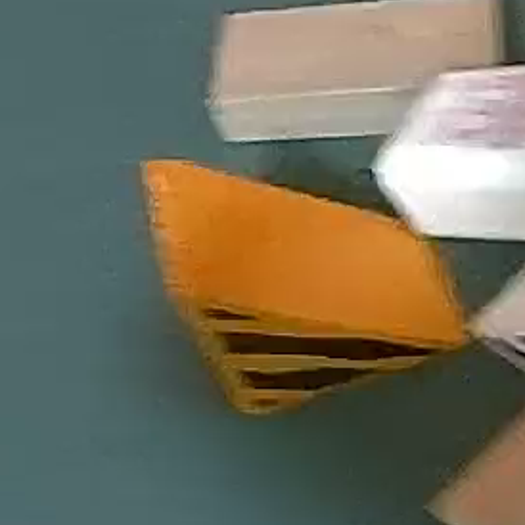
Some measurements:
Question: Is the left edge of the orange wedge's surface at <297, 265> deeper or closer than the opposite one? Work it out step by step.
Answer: Normal (right, down, forward): (0.51, -0.55, -0.66)
Result: closer

